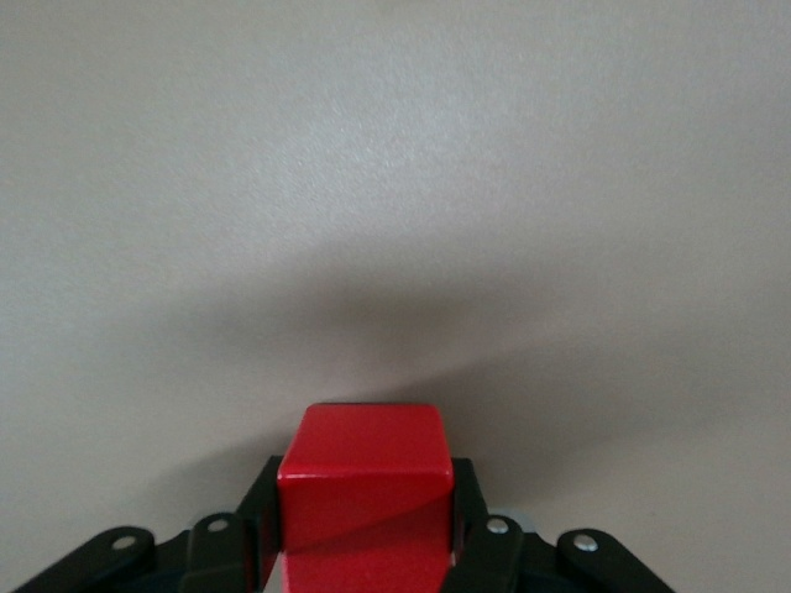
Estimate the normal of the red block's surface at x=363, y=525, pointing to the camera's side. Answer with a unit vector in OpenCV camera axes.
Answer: [0.03, 0.15, -0.99]
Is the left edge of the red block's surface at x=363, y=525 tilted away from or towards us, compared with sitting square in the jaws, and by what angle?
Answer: Towards by 2°
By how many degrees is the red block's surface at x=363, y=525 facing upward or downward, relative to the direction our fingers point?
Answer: Down by 4°
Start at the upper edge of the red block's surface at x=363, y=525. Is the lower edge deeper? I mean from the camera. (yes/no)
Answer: Yes
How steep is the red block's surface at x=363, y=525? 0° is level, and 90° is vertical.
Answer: 1°
